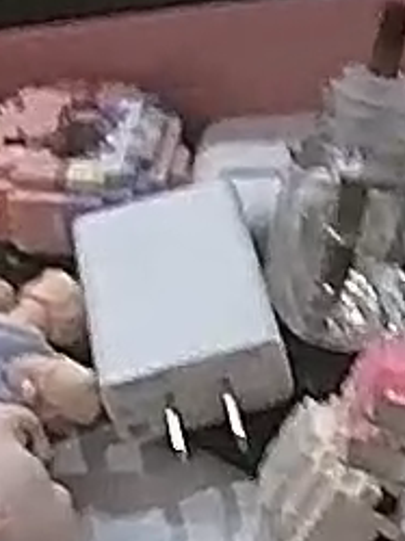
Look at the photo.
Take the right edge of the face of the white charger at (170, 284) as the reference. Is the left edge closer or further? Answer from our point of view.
further

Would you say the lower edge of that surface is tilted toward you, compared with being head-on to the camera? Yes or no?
yes

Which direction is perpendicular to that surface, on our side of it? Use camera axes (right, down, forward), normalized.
(-0.22, -0.62, -0.75)

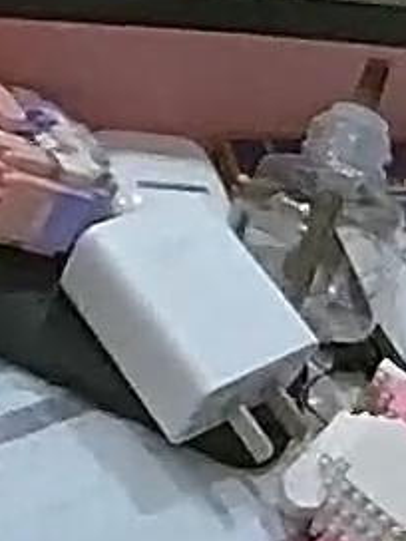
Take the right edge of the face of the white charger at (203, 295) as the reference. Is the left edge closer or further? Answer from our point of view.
closer

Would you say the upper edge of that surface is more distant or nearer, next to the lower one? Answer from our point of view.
more distant

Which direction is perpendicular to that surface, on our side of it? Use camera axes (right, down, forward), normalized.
(0.37, -0.63, -0.68)

